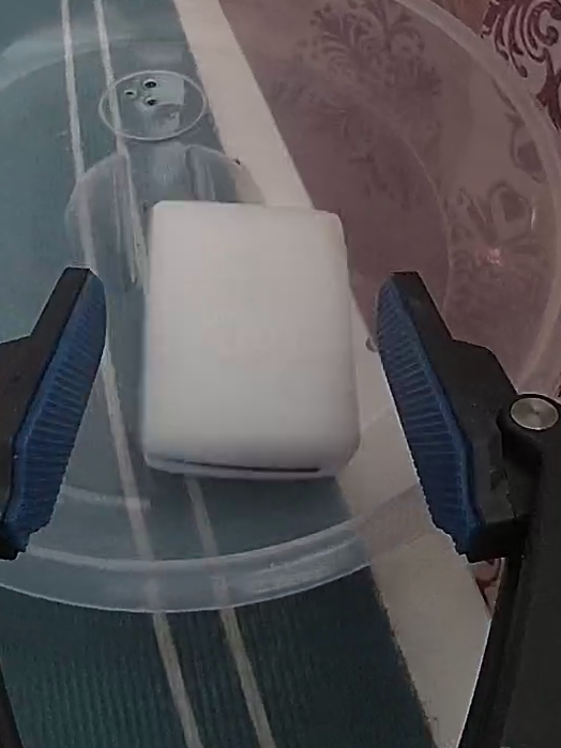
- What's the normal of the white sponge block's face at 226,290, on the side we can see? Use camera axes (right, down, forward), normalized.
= x=0.00, y=-0.40, z=-0.92
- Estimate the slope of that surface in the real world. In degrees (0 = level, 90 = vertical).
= 4 degrees
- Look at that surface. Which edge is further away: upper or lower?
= the upper edge
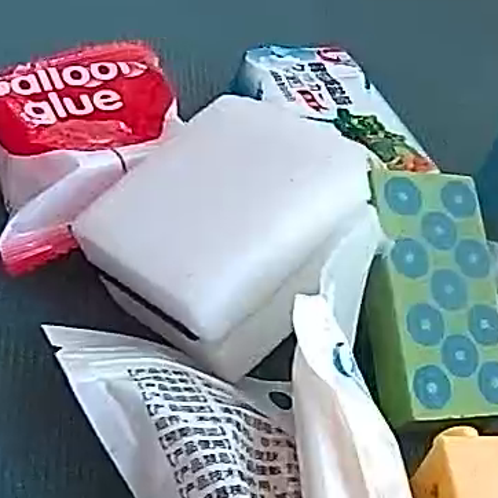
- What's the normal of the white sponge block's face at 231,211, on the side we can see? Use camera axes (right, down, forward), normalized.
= x=-0.18, y=-0.56, z=-0.81
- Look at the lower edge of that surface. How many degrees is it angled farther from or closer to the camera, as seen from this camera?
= closer to the camera by 38 degrees
